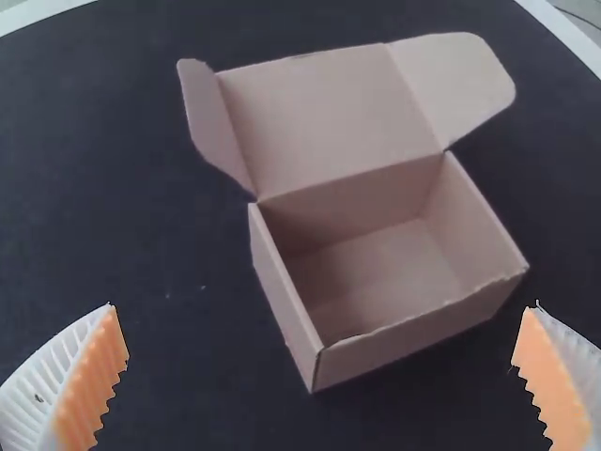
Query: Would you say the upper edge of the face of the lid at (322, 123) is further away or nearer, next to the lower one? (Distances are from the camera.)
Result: further away
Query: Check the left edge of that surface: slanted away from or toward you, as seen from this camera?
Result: toward
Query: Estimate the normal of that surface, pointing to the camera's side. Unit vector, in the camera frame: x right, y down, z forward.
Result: (0.16, -0.38, -0.91)
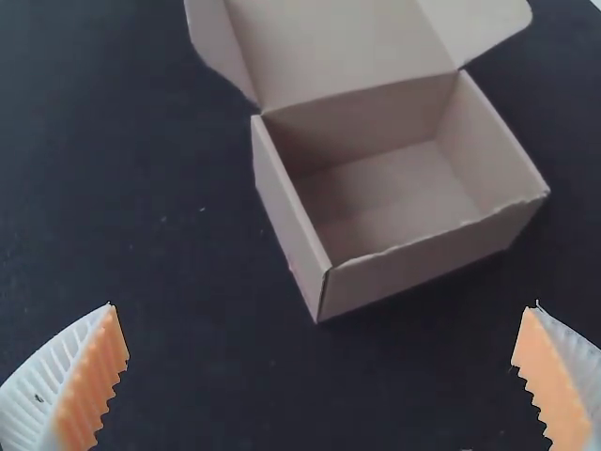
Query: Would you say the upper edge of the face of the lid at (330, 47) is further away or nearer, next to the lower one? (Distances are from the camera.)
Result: further away
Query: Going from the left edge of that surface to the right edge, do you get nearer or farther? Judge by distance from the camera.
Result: farther
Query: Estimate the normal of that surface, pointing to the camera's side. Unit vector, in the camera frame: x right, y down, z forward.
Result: (0.15, -0.28, -0.95)
